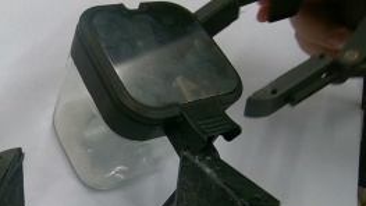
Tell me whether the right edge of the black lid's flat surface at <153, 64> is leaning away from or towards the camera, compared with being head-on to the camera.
away from the camera
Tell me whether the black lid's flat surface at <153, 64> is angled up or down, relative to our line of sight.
up
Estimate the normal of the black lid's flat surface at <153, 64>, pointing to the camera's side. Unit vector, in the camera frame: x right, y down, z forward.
[0.44, -0.60, -0.67]
